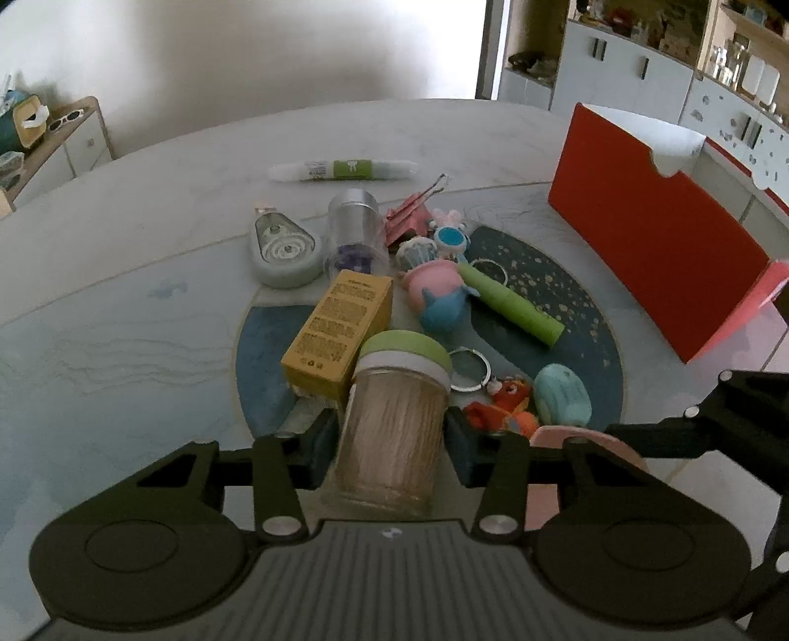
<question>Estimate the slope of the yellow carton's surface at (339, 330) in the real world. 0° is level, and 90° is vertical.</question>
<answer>3°.</answer>
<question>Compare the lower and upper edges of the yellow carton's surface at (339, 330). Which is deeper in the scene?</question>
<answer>The upper edge.</answer>
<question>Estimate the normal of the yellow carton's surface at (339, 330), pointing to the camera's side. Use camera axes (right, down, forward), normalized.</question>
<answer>x=0.01, y=-0.64, z=-0.77</answer>
